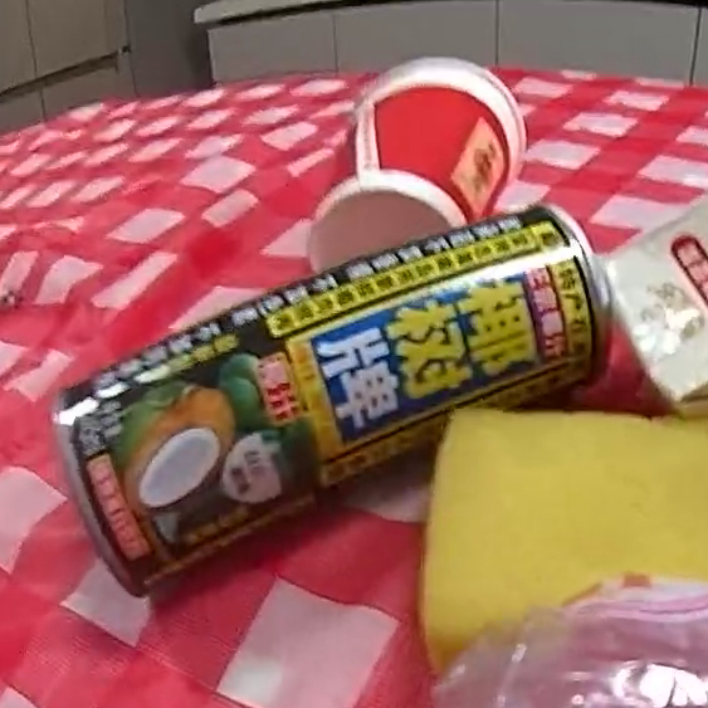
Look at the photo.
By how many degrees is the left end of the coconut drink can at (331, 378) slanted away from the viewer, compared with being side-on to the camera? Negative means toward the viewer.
-5
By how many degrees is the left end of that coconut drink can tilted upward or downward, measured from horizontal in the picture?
27 degrees down
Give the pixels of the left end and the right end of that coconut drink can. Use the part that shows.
(83, 526) and (599, 261)
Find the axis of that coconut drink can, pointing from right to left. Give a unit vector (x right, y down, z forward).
x=-0.91, y=0.41, z=-0.12
